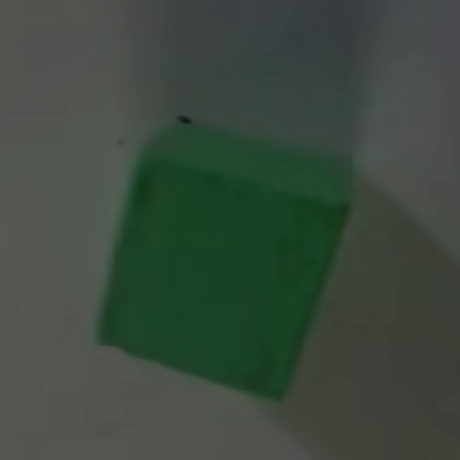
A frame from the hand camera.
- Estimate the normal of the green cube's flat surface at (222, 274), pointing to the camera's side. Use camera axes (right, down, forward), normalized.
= (-0.12, 0.27, -0.95)
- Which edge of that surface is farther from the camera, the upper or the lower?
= Lower.
